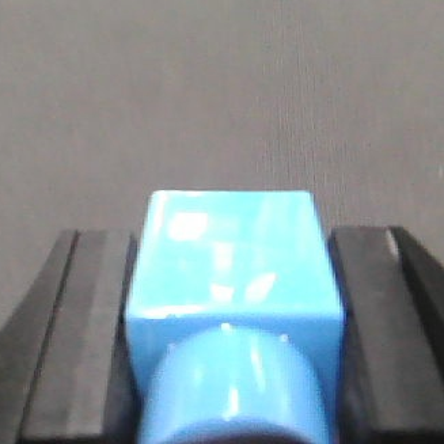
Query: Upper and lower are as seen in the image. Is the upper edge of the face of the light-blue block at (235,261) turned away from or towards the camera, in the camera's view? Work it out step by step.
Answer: Normal (right, down, forward): (0.00, -0.81, -0.59)
Result: away
